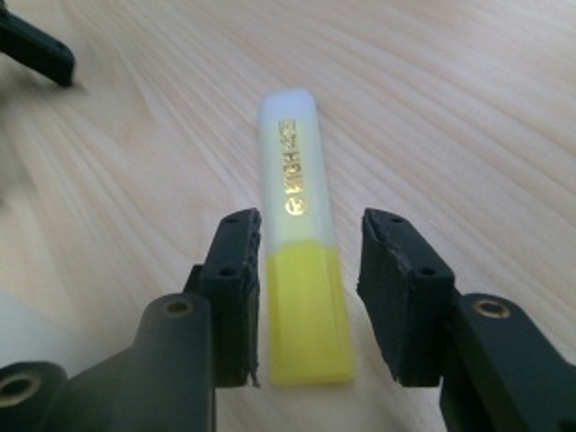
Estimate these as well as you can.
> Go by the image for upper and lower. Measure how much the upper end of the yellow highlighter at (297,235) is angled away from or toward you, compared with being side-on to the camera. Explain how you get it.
Ends: upper (283,91); lower (311,383)
Axis, lower to upper (right, down, forward): x=-0.07, y=-0.80, z=0.60
Result: 39° away
